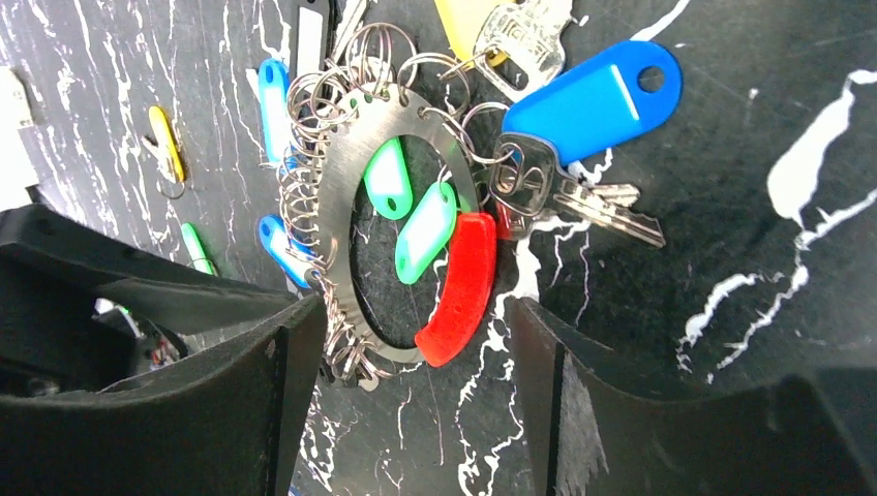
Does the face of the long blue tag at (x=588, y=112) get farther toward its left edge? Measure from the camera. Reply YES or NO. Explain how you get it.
Normal (right, down, forward): [-0.59, 0.40, -0.71]
Result: YES
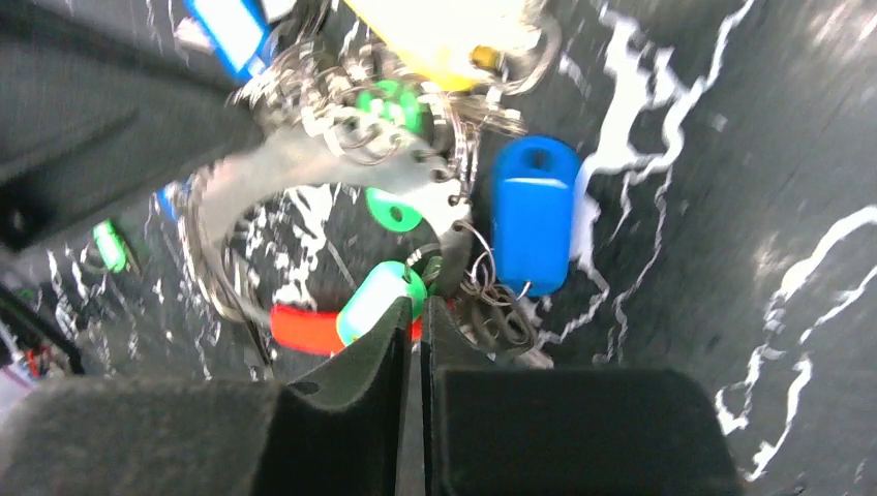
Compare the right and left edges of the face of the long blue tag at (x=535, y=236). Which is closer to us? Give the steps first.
Normal (right, down, forward): [-0.35, 0.45, -0.82]
Result: right
